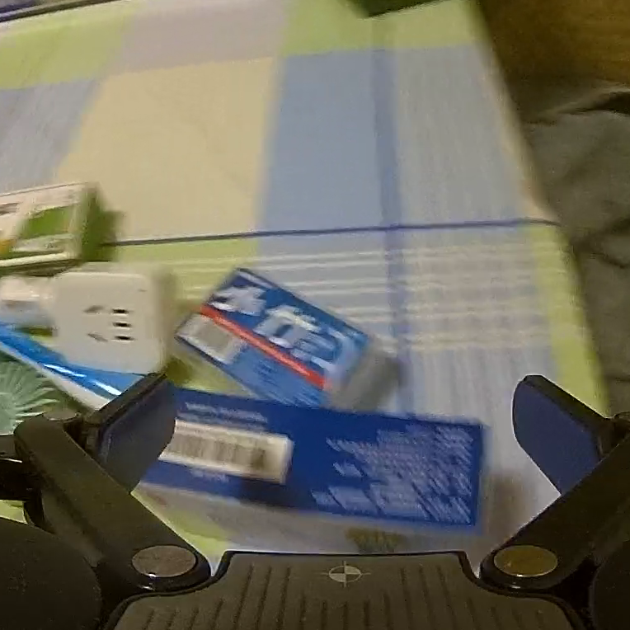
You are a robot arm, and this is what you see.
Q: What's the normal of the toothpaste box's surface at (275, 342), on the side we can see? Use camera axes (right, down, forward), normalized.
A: [-0.13, -0.53, -0.84]
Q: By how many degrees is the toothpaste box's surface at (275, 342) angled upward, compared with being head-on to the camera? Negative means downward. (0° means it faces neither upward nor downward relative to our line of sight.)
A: 30
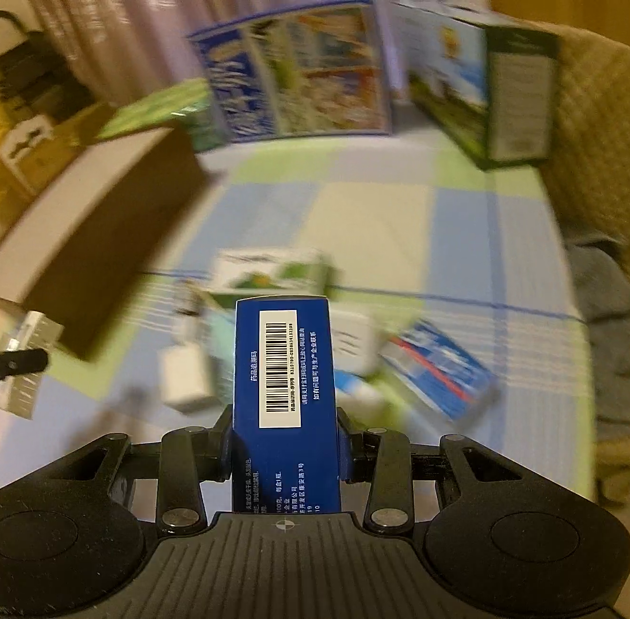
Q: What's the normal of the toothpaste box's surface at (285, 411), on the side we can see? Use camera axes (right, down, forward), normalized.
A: [0.06, -0.47, -0.88]
